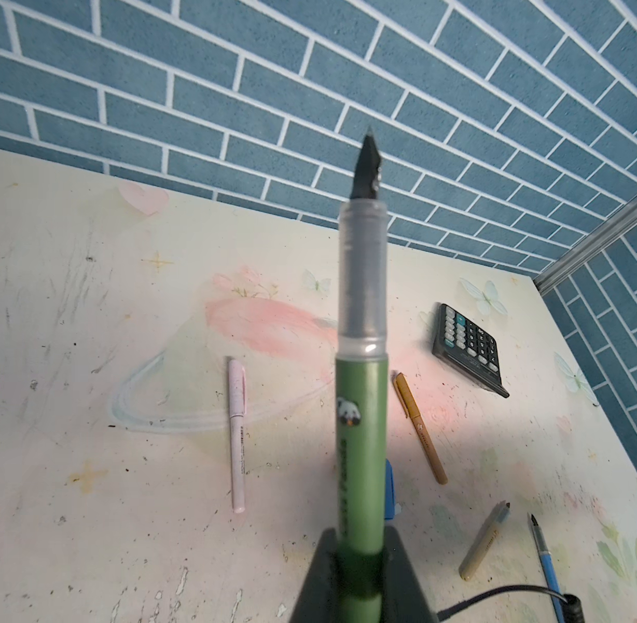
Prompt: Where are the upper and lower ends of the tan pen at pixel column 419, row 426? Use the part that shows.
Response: column 396, row 374 and column 444, row 484

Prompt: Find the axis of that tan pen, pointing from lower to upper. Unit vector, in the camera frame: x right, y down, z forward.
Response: (-0.35, -0.83, 0.43)

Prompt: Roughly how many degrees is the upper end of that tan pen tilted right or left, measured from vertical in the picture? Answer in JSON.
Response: {"direction": "left", "degrees": 24}

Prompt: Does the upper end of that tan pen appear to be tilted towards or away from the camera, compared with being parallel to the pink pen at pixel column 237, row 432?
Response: Towards.

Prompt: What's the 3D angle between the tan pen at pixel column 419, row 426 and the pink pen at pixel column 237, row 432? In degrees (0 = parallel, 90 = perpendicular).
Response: 15 degrees.

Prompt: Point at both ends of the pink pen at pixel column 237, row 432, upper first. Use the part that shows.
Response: column 236, row 359 and column 238, row 513

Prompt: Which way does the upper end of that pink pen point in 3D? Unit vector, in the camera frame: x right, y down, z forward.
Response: (-0.12, -0.83, 0.54)

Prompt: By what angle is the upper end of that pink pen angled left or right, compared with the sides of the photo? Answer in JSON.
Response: {"direction": "left", "degrees": 1}

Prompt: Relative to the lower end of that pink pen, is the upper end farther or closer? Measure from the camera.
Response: Farther.

